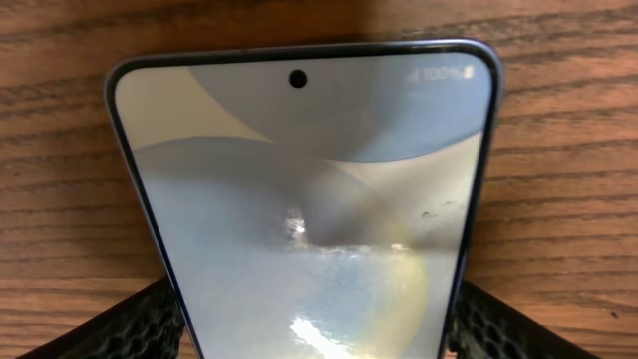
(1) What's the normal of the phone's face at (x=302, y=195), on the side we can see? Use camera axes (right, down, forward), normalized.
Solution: [-0.02, 0.44, -0.90]
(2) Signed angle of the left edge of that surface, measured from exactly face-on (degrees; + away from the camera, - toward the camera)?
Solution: 4
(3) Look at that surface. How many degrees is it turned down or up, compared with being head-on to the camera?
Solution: 29 degrees down.
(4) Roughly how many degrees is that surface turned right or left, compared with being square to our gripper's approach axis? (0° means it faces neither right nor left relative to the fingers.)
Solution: 1 degree left.
